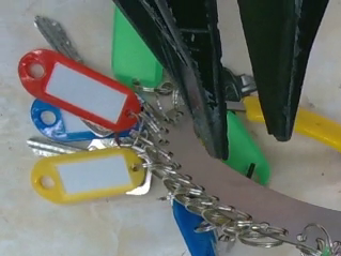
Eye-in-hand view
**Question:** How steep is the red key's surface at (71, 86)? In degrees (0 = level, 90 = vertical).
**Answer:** 3°

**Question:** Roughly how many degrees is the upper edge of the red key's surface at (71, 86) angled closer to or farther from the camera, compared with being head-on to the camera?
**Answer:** Farther by 5°

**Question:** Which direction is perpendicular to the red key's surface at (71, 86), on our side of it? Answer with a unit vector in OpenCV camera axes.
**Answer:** (0.06, -0.02, -1.00)

